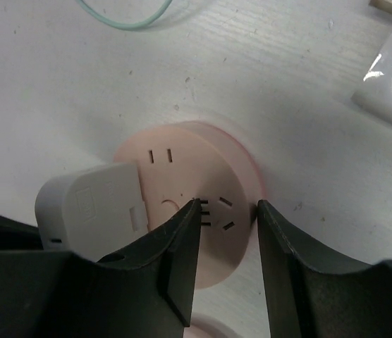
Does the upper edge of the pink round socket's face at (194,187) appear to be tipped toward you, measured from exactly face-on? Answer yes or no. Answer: yes
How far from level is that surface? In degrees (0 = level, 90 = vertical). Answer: 0 deg
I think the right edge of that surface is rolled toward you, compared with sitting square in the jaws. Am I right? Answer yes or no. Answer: yes
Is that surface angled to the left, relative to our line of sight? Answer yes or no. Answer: yes
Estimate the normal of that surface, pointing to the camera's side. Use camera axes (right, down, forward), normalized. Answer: x=-0.49, y=0.21, z=-0.85
